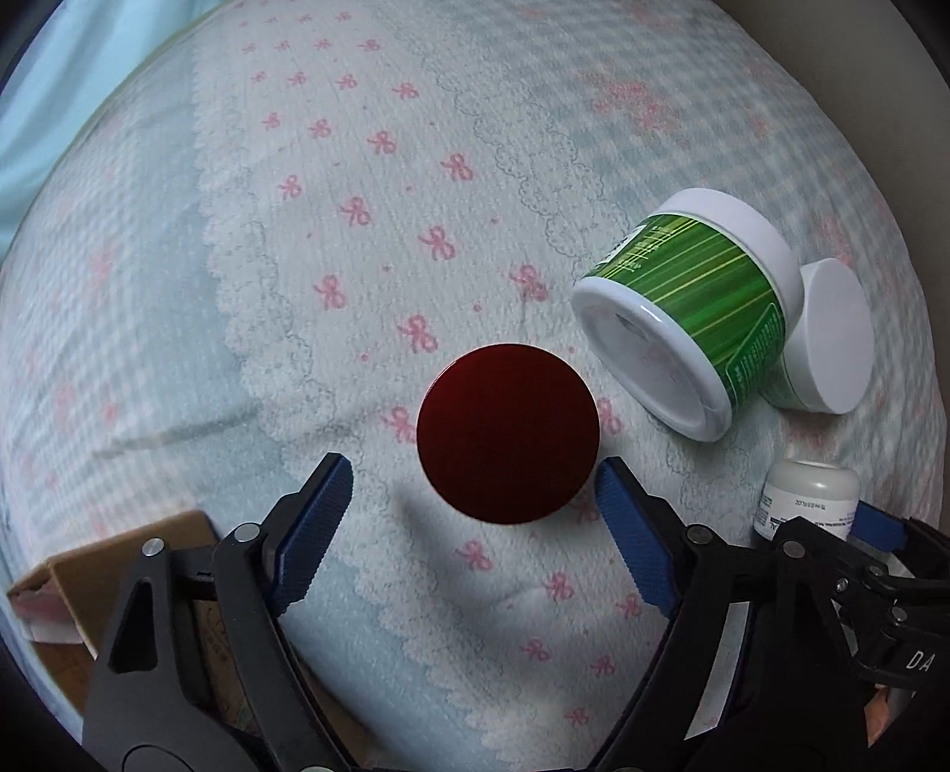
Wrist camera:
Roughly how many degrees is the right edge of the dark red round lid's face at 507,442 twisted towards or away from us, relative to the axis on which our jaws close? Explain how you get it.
Normal (right, down, forward): (-0.02, 0.02, -1.00)
Line between the fingertips: (1.00, 0.01, 0.01)
Result: 2° towards.
